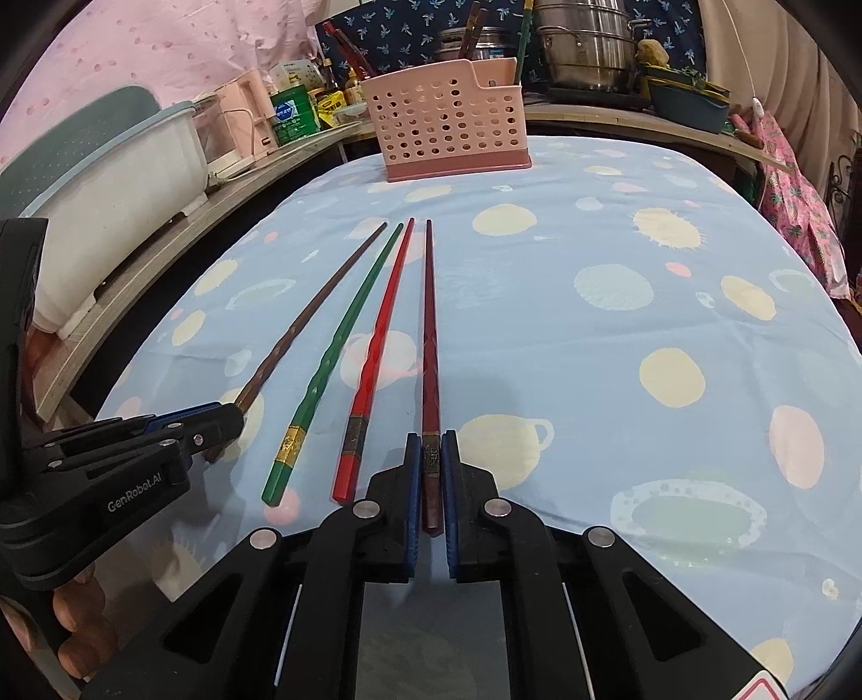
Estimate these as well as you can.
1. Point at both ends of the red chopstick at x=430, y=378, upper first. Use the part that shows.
x=428, y=219 and x=432, y=536
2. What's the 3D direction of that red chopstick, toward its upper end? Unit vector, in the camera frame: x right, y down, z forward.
x=-0.01, y=-0.70, z=0.71
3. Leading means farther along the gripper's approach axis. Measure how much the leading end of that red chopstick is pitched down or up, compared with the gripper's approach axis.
Up by 32°.
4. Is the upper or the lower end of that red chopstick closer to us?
The lower end.
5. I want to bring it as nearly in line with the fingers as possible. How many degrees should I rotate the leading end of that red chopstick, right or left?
Turn it right by 1°.
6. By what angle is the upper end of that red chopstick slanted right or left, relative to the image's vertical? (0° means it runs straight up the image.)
Left by 1°.
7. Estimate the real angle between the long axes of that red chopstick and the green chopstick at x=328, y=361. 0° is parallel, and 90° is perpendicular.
12°.
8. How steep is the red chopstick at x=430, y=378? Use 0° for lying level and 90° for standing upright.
1°.
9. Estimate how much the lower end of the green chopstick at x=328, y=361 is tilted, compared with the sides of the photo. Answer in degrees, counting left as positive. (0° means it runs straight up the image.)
25
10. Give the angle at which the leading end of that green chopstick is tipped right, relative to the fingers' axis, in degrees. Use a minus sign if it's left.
13
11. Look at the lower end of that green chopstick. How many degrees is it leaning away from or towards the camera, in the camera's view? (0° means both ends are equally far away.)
Towards the camera by 42°.
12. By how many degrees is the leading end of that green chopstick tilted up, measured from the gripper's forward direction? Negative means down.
35
